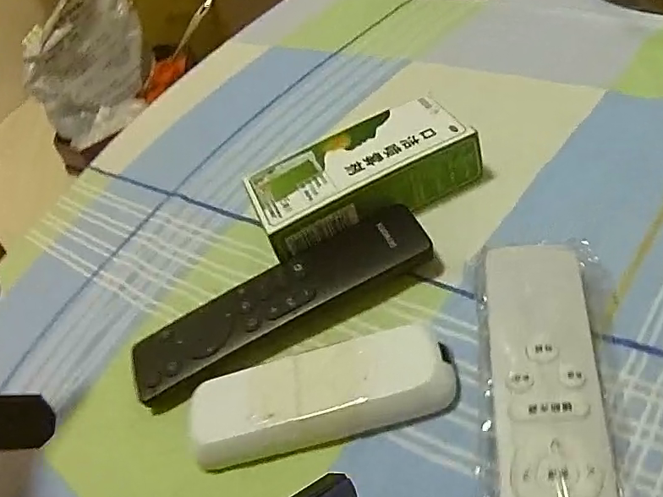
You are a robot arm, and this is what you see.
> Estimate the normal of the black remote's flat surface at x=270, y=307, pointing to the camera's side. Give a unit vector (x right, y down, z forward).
(-0.31, -0.68, -0.67)
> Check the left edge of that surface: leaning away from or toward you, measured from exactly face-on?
away
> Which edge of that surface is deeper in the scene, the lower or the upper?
upper
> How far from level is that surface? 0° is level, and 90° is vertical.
1°
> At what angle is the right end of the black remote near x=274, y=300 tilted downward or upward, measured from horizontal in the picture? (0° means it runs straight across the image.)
28° up
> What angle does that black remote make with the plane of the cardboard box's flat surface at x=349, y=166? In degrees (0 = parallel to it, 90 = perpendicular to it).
0°
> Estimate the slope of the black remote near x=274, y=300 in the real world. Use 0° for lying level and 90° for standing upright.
0°
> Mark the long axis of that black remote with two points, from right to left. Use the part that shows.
x=423, y=224 and x=130, y=382
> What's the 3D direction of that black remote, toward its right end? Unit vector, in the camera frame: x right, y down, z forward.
(0.90, -0.44, 0.04)
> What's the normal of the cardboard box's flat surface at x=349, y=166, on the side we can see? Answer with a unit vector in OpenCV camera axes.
(-0.30, -0.69, -0.66)
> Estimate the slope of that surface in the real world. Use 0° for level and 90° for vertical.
1°
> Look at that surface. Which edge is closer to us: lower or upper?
lower
